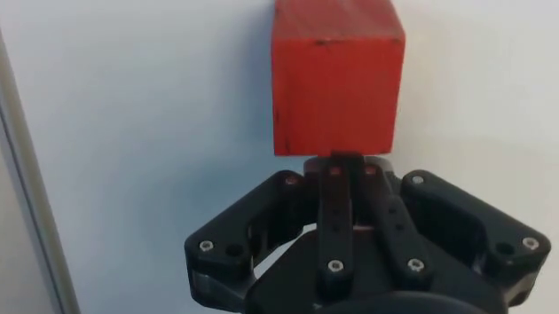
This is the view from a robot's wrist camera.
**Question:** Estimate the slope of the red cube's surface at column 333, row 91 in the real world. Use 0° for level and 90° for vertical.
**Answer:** 2 deg.

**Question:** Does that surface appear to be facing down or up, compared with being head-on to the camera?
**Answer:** Down.

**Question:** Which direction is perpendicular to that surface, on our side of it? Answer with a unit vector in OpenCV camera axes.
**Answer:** [0.01, 0.53, -0.85]

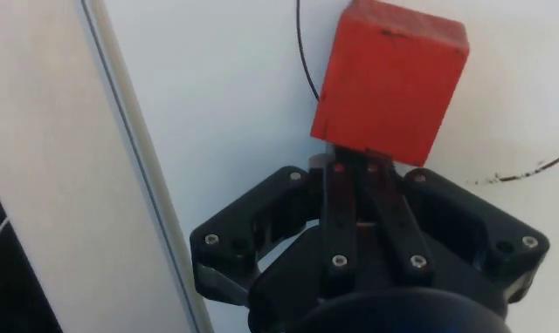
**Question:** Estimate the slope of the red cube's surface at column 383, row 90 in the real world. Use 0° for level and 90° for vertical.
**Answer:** 10 deg.

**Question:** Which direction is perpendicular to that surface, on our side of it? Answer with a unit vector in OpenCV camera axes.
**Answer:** [-0.10, 0.41, -0.91]

